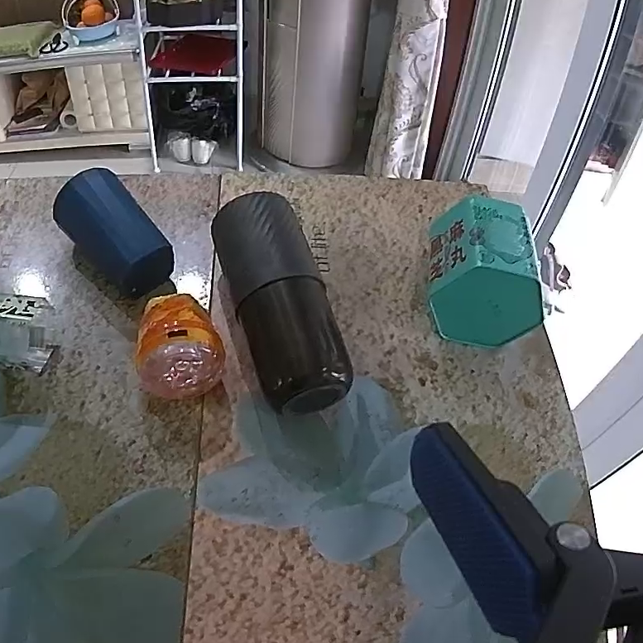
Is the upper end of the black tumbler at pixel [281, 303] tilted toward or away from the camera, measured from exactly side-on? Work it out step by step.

Ends: upper [244, 194]; lower [315, 411]
Axis, lower to upper (right, down, forward): (-0.31, -0.86, 0.40)
Result: away from the camera

